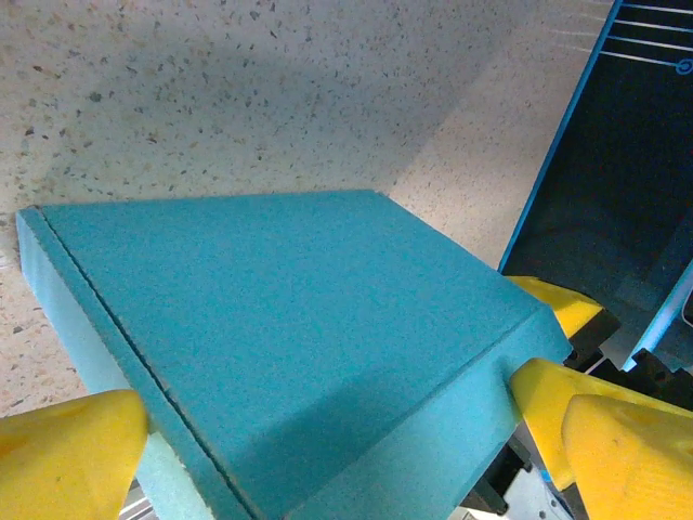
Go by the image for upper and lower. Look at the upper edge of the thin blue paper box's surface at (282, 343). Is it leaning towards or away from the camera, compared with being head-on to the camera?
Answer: away
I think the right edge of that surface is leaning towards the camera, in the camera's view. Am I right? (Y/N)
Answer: N
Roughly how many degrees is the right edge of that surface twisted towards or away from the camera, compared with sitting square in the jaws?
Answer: away by 19 degrees
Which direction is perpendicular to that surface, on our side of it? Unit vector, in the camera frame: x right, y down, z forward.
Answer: (0.32, -0.83, -0.46)
